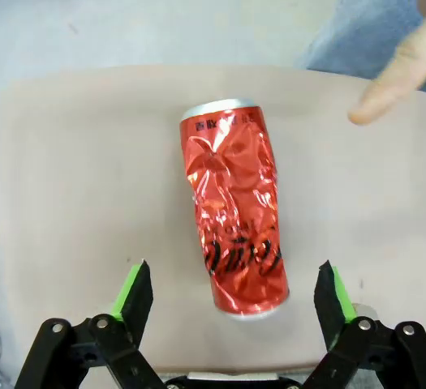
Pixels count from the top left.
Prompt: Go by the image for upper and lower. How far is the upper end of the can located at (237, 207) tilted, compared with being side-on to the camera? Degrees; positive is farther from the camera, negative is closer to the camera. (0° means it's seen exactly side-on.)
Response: -5

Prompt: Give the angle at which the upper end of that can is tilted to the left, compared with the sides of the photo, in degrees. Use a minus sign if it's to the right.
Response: 7

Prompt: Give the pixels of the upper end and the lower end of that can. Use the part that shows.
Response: (223, 100) and (249, 315)

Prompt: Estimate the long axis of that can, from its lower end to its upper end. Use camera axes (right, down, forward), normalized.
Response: [-0.12, -0.99, -0.02]

